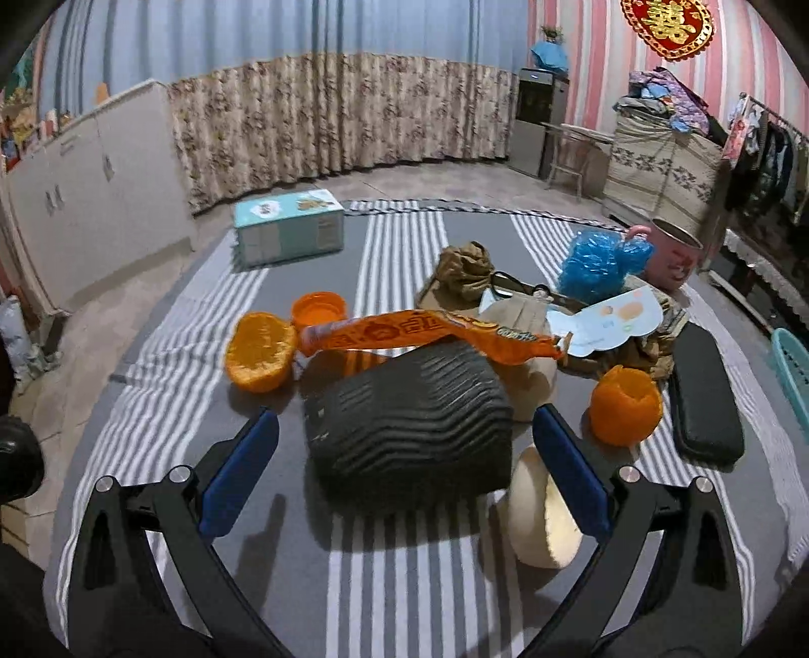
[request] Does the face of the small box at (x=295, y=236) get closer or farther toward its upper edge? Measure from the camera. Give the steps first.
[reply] Normal (right, down, forward): (0.42, 0.59, -0.68)
Result: Closer
